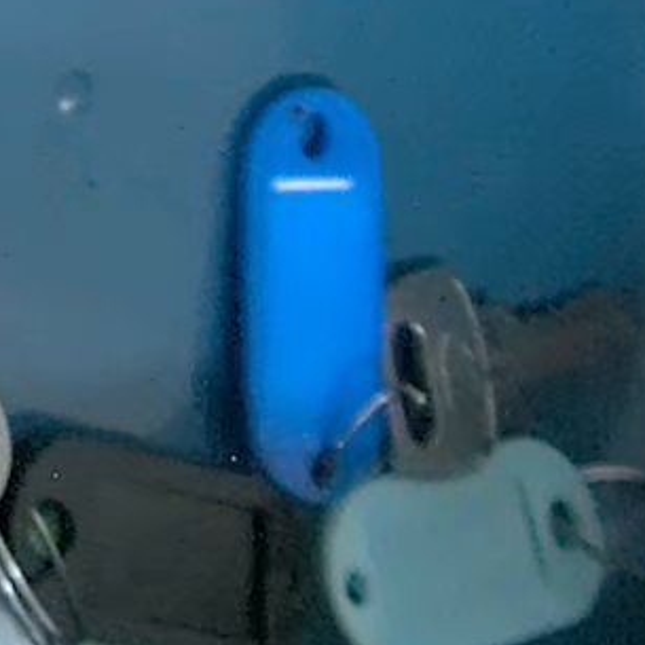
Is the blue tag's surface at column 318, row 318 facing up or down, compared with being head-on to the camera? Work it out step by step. Normal (right, down, forward): [0.74, 0.20, -0.65]
Result: down
